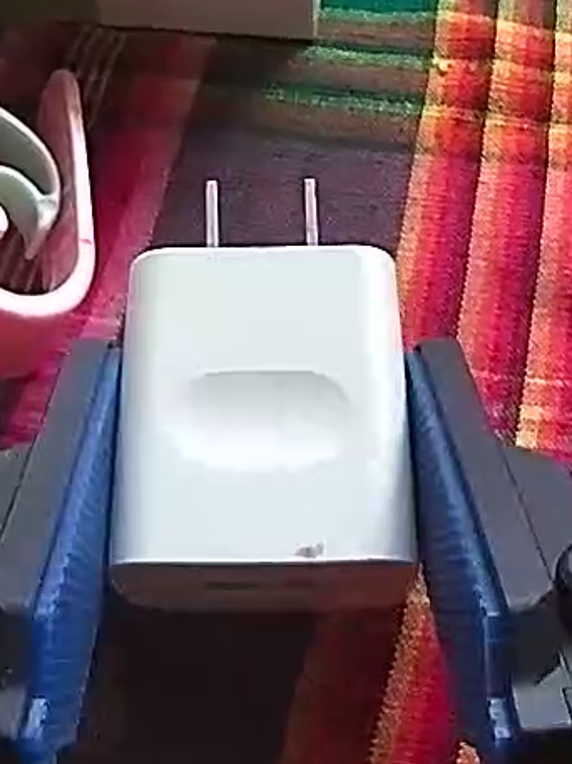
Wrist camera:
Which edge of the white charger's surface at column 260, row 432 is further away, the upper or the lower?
the upper edge
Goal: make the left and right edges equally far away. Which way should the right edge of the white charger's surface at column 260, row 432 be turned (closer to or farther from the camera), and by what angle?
turn it 1° farther from the camera
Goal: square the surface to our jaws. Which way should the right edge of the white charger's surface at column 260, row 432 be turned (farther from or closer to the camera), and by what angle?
turn it 2° farther from the camera
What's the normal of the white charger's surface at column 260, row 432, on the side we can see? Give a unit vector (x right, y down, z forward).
x=0.01, y=-0.41, z=-0.91
